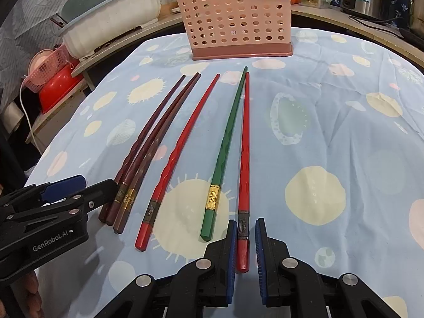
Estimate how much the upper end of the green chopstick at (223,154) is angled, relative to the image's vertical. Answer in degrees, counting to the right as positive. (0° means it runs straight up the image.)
14
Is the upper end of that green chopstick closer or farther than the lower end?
farther
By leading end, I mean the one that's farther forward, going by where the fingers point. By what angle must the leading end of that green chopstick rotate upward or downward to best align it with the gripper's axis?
turn it 42° downward
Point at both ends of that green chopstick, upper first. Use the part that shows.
(246,68) and (204,241)
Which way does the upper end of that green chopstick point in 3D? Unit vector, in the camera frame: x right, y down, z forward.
x=0.21, y=-0.77, z=0.60
